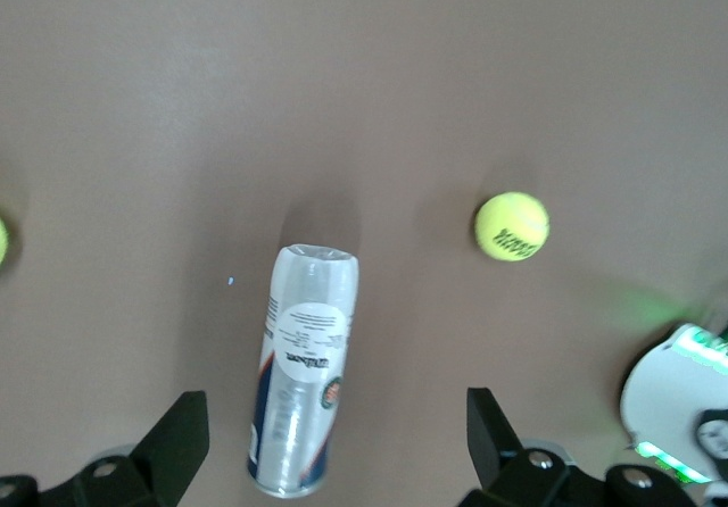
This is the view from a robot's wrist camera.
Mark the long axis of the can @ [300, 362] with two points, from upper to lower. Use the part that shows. [317, 246] and [281, 497]
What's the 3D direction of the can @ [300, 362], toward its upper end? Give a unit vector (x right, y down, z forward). (0.16, -0.97, -0.16)
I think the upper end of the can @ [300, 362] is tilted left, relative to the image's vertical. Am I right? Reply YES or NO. NO
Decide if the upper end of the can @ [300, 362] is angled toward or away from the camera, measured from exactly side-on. toward
